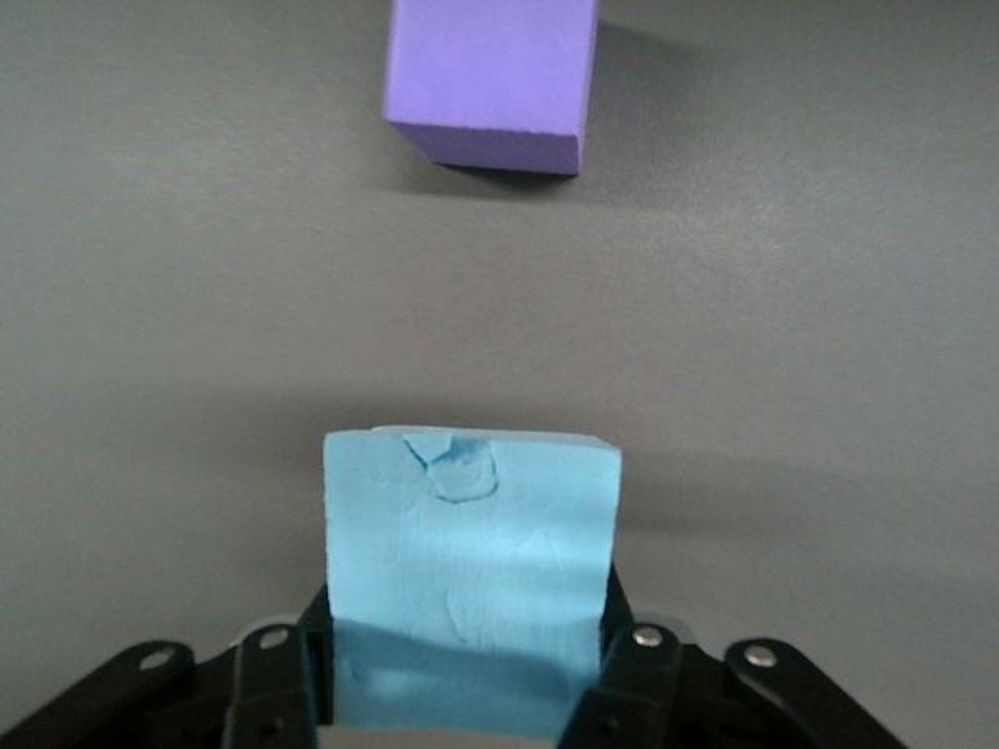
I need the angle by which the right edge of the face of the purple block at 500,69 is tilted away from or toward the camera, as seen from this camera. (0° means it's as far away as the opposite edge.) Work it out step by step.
Normal (right, down, forward): [-0.16, 0.15, -0.98]
Result: 10° toward
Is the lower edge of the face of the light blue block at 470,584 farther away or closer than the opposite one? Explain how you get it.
Normal (right, down, forward): [-0.05, 0.12, -0.99]
Result: farther away
